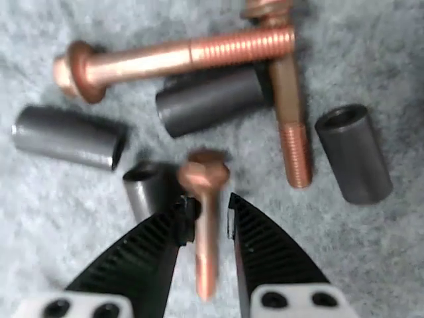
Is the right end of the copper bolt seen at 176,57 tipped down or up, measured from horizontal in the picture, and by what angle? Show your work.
Ends: right 294,37; left 54,78
Result: Up by 10°.

